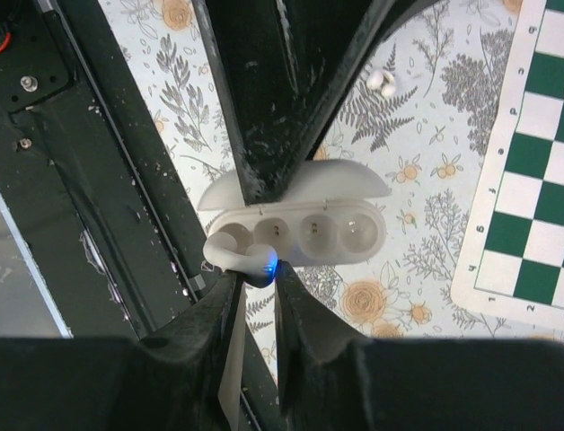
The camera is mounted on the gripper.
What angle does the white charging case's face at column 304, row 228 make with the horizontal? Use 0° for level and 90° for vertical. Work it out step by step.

Normal (right, down, forward): [0.12, 0.24, -0.96]
Up: [0.03, 0.04, -1.00]
Result: 13°

